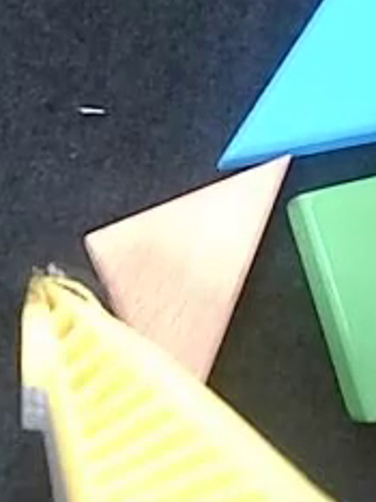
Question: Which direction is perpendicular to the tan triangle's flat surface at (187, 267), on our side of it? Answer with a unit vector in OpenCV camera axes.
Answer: x=0.09, y=-0.13, z=-0.99

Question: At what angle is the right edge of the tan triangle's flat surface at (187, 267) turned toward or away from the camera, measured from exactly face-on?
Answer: Away from the camera by 5 deg

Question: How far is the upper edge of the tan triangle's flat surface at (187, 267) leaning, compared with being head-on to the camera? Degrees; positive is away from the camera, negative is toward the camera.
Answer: 6

